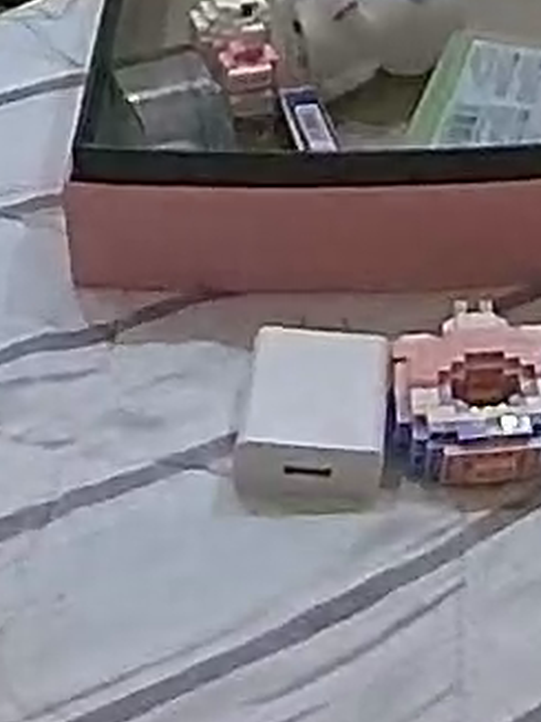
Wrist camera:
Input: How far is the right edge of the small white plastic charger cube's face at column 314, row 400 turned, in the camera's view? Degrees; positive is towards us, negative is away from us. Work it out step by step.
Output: Normal (right, down, forward): [0.05, -0.69, -0.73]
Result: -5
